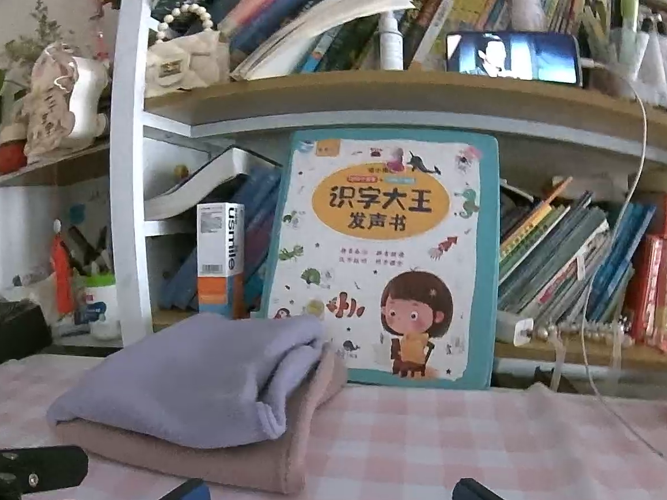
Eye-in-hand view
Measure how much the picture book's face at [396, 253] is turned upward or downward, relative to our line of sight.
17 deg up

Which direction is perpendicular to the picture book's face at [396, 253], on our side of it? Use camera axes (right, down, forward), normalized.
x=-0.25, y=-0.29, z=-0.92

